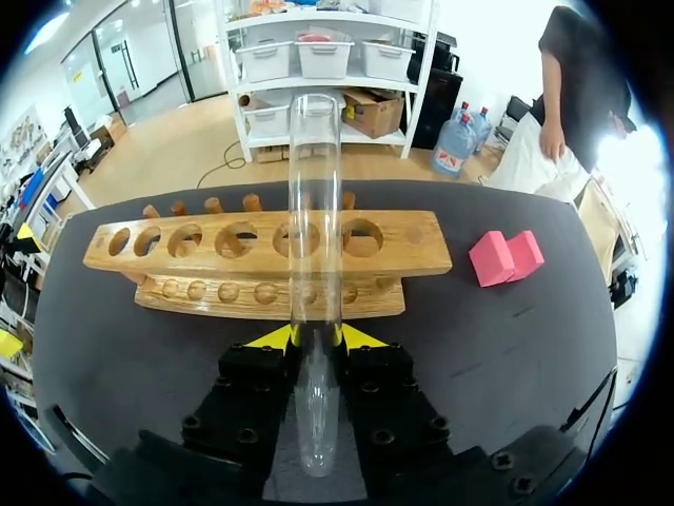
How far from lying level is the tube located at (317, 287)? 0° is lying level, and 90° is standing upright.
23 degrees.
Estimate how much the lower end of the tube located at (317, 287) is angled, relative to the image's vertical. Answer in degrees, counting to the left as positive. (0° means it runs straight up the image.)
0
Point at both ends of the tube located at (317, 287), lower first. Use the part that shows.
(318, 477) and (318, 94)
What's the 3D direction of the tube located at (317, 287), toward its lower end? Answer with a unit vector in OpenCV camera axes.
(0.01, 0.99, -0.11)
